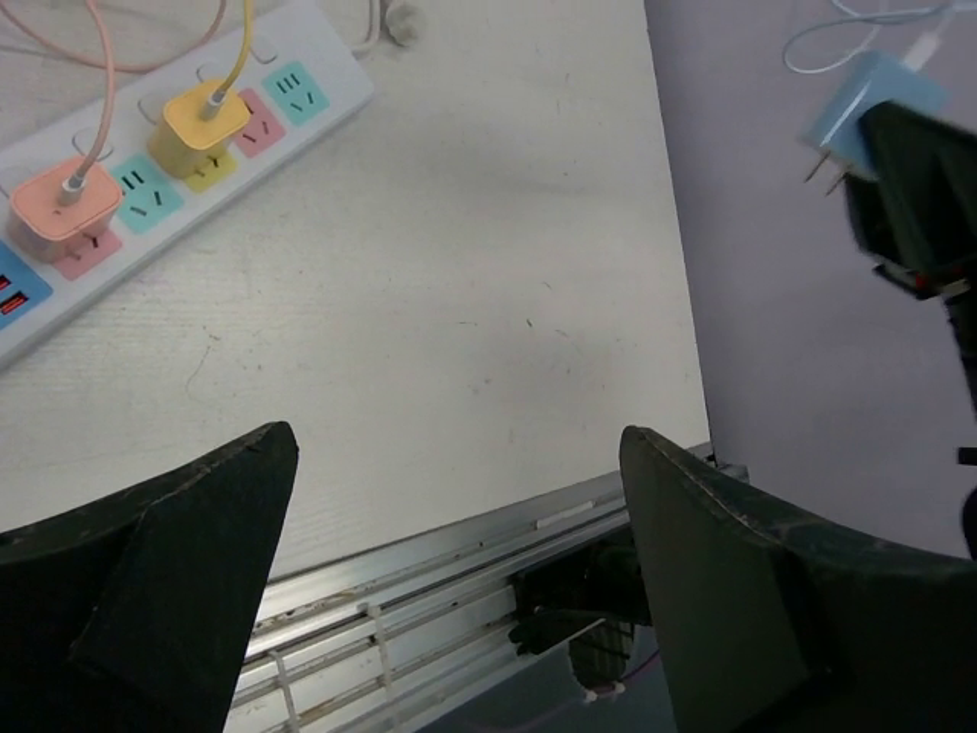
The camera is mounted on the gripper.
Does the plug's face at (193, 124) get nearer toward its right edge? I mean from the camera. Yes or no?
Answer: no
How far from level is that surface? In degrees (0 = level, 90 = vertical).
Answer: 2 degrees
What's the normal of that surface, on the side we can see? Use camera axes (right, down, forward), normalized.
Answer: (0.65, -0.06, -0.76)
